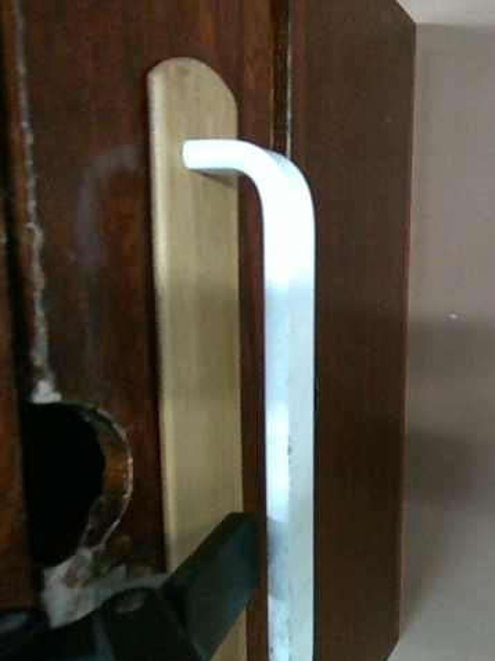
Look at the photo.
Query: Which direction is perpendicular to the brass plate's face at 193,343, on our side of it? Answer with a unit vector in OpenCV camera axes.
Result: [0.76, 0.07, -0.64]
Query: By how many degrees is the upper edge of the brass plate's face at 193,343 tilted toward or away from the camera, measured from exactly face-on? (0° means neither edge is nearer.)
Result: Toward by 6°.
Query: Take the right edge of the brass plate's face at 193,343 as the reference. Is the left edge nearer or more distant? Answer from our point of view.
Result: Nearer.
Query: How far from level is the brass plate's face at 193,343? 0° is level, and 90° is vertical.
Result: 90°.
